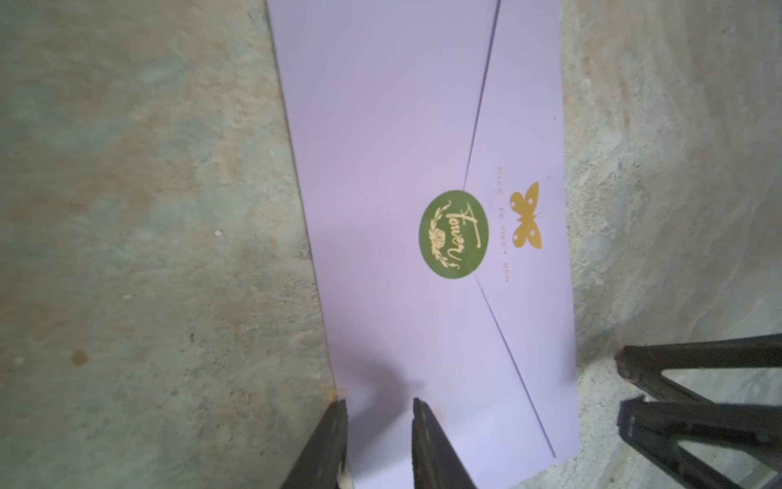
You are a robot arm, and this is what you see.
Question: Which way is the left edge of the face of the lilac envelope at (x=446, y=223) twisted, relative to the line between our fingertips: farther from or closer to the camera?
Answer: closer

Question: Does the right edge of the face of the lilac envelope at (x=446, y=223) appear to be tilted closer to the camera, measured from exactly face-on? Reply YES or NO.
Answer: NO

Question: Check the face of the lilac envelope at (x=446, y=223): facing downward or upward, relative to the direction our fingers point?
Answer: up

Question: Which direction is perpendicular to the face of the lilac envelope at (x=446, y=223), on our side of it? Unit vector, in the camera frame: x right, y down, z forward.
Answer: x=0.35, y=0.08, z=-0.93

